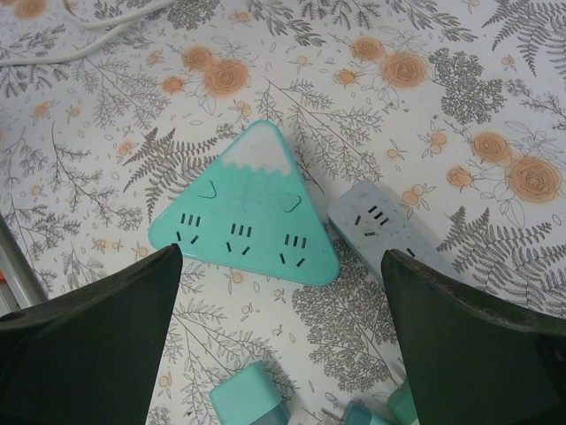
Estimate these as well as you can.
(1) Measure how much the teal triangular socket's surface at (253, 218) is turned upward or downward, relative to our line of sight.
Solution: Upward by 6°
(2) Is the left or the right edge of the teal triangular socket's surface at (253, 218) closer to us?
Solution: The right edge
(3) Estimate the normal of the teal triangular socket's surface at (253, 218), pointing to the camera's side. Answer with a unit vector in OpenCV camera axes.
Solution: (-0.18, -0.12, -0.98)
